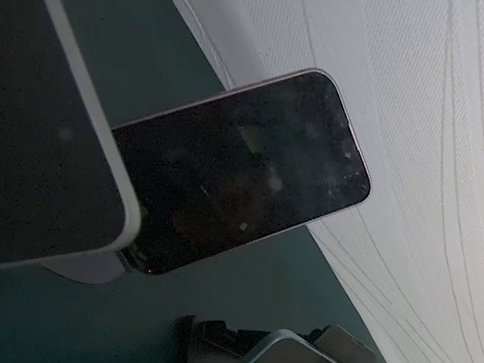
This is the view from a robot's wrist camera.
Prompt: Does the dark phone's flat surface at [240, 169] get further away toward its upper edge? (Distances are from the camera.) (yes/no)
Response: no

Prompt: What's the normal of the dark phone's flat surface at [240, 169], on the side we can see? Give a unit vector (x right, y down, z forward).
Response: [-0.03, 0.23, -0.97]

